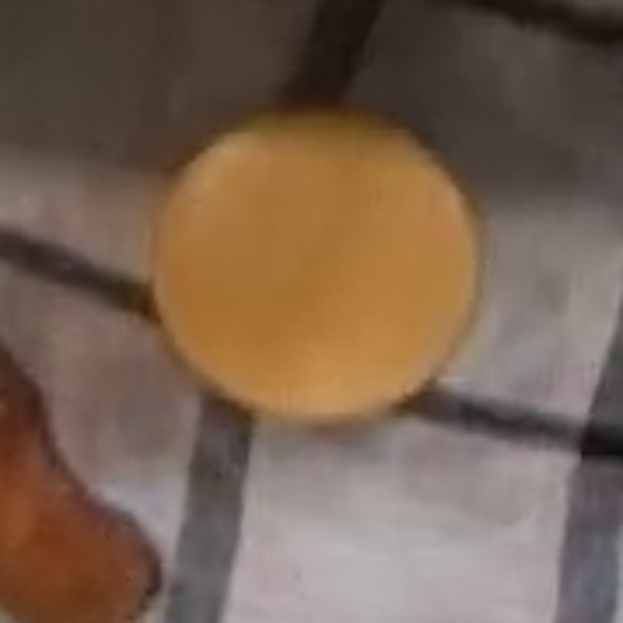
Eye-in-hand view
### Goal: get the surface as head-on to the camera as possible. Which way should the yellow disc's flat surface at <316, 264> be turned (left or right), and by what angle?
Turn it 8° right.

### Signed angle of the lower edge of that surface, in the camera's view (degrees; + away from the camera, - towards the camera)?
1

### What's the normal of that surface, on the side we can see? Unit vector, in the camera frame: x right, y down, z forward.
x=-0.14, y=0.05, z=-0.99

